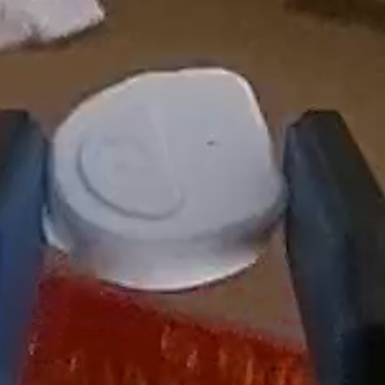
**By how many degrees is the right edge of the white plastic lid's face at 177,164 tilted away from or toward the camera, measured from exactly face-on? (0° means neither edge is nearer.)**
away by 3 degrees

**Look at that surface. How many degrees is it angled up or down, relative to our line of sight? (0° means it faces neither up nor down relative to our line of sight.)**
up by 46 degrees

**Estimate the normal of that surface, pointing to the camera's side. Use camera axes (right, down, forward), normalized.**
[0.04, -0.71, -0.70]

